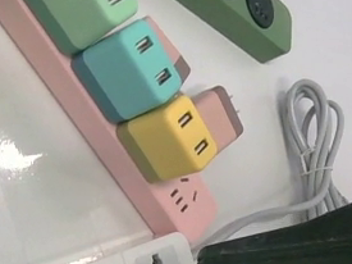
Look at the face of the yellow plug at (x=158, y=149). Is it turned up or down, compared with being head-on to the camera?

Down.

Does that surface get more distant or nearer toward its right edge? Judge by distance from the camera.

Nearer.

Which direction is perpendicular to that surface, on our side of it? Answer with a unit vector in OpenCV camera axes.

(-0.53, 0.49, -0.70)

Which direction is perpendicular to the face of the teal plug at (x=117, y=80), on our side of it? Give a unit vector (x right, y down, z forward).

(-0.49, 0.48, -0.72)

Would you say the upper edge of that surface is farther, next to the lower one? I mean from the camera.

No.

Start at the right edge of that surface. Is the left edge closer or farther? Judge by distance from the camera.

Farther.

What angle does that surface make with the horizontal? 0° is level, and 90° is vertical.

87 degrees.

